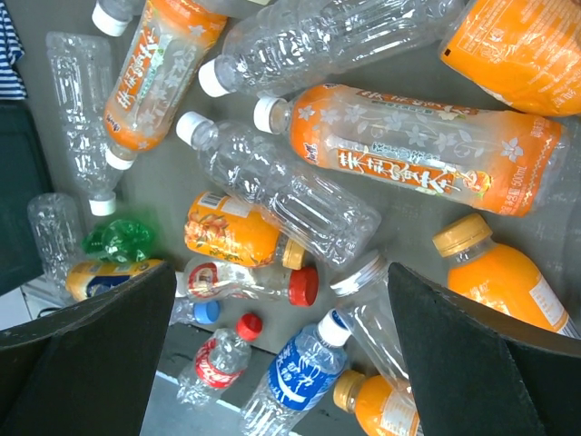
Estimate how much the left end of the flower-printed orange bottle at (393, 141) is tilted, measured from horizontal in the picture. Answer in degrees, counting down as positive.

-13

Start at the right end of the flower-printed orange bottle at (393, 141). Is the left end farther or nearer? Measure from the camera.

farther

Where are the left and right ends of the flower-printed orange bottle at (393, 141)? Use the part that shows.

(255, 110) and (555, 178)

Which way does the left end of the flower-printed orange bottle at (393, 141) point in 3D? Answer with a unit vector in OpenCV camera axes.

(-0.86, -0.30, 0.41)

